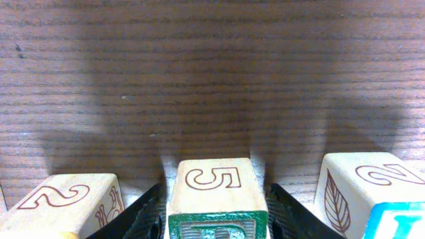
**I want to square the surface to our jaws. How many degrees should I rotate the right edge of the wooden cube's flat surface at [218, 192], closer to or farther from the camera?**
turn it farther from the camera by 3°

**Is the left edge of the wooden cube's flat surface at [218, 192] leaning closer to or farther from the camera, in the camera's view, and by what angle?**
farther by 2°

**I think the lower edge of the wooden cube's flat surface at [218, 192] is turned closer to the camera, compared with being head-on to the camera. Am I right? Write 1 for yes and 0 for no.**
1

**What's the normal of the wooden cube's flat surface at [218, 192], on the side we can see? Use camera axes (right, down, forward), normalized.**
x=-0.04, y=-0.93, z=-0.38

